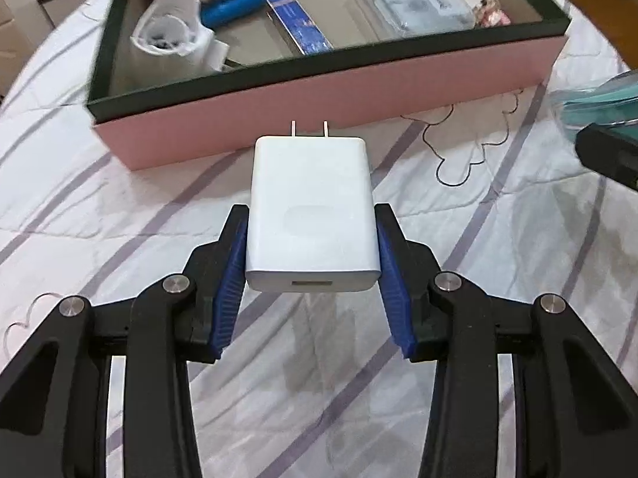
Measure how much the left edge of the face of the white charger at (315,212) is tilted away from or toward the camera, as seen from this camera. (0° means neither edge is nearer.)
0°.
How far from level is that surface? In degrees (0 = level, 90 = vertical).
6°.
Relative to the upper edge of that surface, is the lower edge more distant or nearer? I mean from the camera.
Nearer.
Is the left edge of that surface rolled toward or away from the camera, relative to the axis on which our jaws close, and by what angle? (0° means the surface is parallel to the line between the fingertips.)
2° away.
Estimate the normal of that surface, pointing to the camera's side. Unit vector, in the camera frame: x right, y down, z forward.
x=0.01, y=-0.38, z=-0.93
